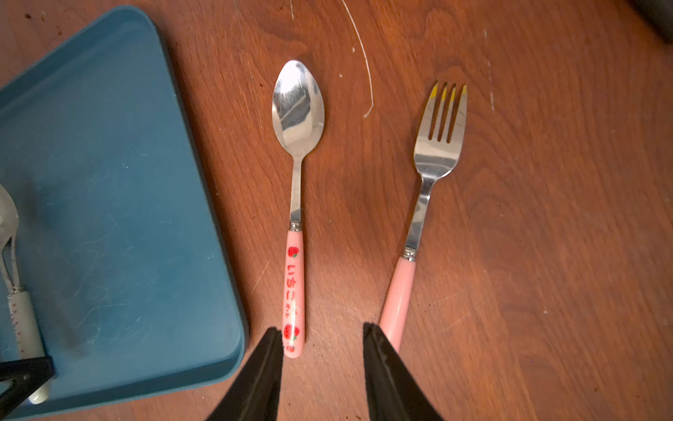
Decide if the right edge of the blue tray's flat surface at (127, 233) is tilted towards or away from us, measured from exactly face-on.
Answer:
towards
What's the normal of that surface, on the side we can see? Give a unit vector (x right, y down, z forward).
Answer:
x=-0.16, y=0.05, z=-0.99
